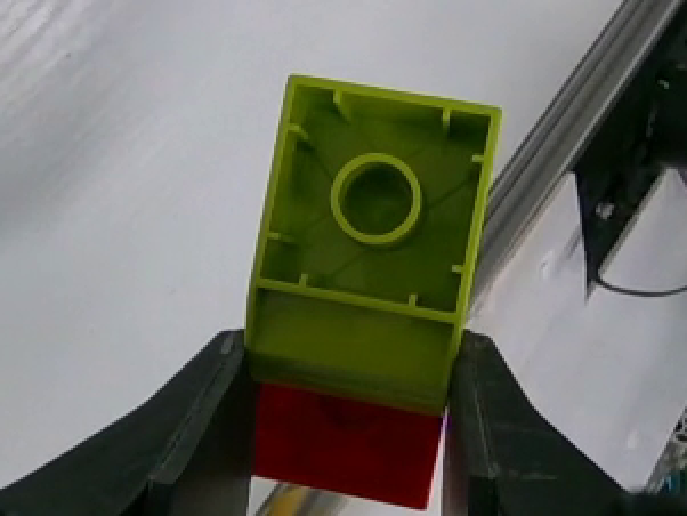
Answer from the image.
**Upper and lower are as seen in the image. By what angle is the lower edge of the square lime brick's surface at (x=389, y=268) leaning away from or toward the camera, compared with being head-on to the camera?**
2 deg toward

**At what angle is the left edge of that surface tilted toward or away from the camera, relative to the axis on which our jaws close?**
5 deg away

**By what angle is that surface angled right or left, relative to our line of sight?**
4 deg left

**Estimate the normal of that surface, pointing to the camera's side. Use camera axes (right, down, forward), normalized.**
x=-0.12, y=-0.05, z=-0.99

